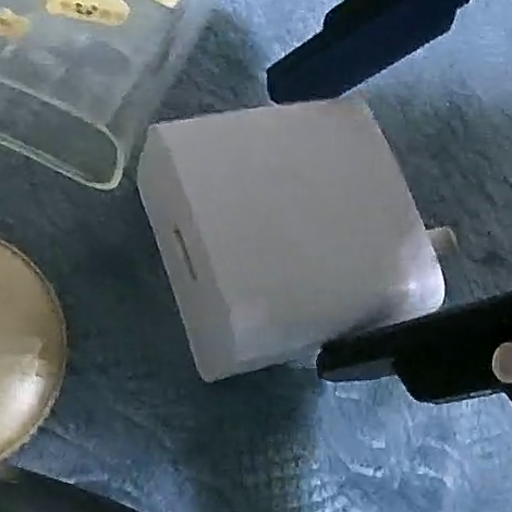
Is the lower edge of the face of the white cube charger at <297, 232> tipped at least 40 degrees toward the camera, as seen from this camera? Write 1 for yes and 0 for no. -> 0
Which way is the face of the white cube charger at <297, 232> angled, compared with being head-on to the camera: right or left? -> right
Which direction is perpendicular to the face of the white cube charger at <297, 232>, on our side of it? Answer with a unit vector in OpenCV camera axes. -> x=0.34, y=-0.36, z=-0.87
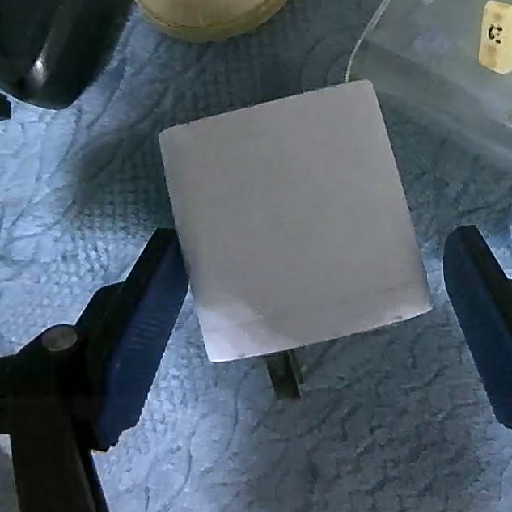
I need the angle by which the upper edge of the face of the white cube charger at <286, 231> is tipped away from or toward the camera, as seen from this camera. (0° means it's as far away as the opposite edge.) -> 0 degrees
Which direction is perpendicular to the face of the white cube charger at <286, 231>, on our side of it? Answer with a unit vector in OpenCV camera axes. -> x=-0.15, y=0.05, z=-0.99
